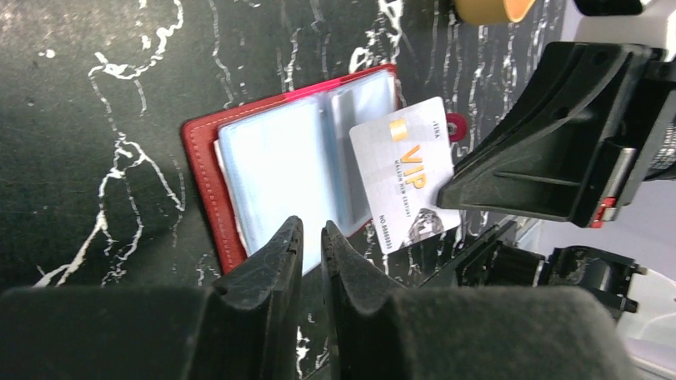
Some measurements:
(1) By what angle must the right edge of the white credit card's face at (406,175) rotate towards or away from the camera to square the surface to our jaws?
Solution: turn it towards the camera by 11°
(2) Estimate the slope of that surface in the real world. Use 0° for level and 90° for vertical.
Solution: 35°
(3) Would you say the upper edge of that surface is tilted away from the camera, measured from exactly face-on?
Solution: no
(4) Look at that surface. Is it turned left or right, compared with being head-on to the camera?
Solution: right
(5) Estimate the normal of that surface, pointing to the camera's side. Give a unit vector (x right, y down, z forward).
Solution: (0.25, 0.37, -0.90)
